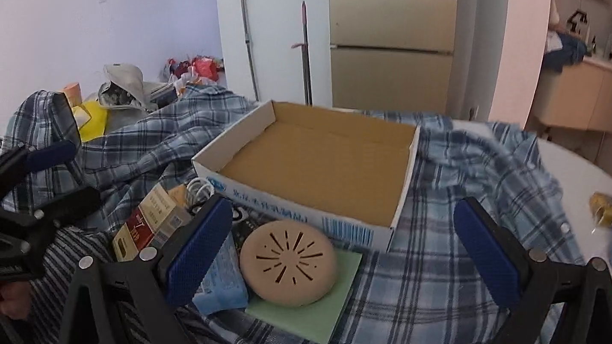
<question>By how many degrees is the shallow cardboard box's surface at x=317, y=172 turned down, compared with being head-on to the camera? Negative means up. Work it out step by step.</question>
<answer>Normal (right, down, forward): x=-0.07, y=-0.75, z=-0.66
Result: -49</answer>
